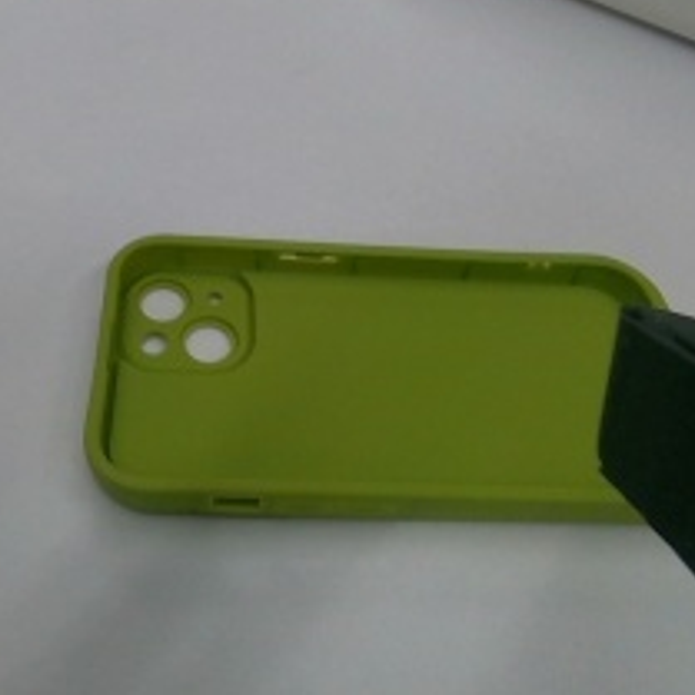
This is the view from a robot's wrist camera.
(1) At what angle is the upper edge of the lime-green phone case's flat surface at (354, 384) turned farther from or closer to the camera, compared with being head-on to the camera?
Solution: 33° farther
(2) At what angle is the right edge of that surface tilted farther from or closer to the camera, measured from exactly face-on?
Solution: 15° farther
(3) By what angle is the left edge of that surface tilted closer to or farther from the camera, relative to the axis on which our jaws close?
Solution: 4° closer
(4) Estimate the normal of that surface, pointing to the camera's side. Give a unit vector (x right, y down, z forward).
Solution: [0.21, -0.58, -0.79]
